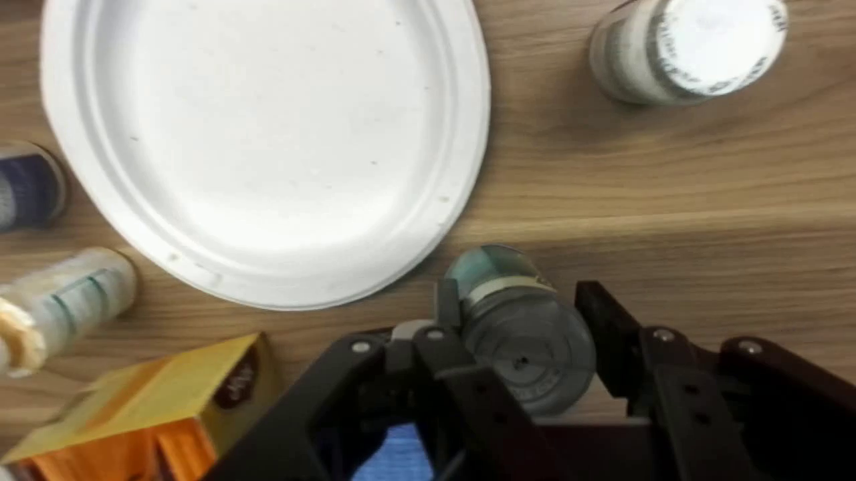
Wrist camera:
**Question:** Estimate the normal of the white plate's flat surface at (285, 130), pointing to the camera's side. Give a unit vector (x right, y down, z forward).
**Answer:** [-0.07, 0.29, -0.95]

